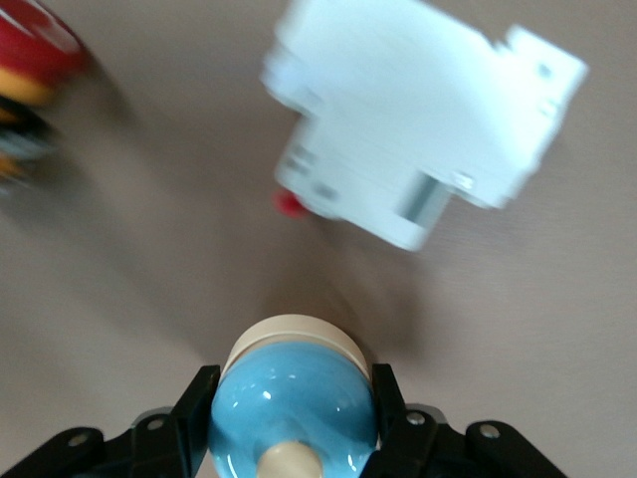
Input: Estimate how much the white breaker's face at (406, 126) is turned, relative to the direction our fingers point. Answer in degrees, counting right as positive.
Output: -8
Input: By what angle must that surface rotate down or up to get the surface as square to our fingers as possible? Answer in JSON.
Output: {"turn": "up", "degrees": 8}
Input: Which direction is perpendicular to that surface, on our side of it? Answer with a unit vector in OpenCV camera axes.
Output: [-0.14, 0.25, -0.96]
